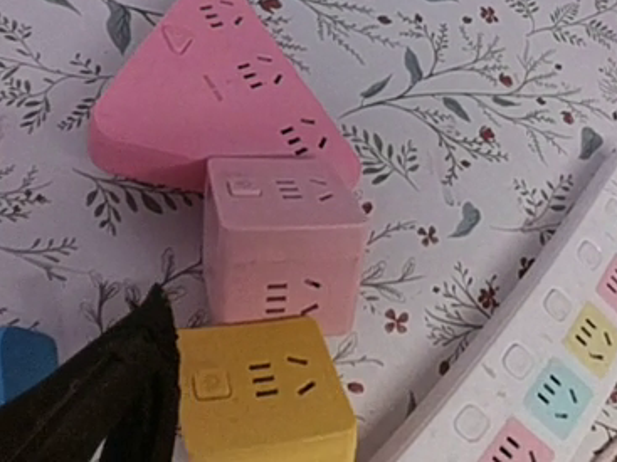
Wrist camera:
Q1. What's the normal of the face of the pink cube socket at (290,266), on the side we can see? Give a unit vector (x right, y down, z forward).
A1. [0.26, 0.52, -0.81]

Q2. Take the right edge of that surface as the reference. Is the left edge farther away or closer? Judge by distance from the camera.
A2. Closer

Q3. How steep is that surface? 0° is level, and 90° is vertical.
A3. 50°

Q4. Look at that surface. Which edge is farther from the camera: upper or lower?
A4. The lower edge

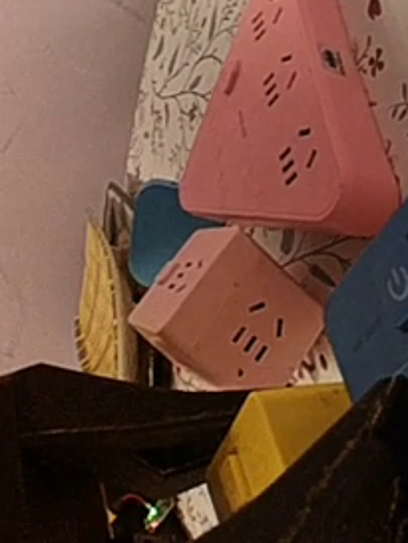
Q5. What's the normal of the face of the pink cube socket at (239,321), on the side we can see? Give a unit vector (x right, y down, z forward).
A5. [0.28, 0.02, -0.96]

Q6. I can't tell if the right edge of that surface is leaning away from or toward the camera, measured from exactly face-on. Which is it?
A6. Away

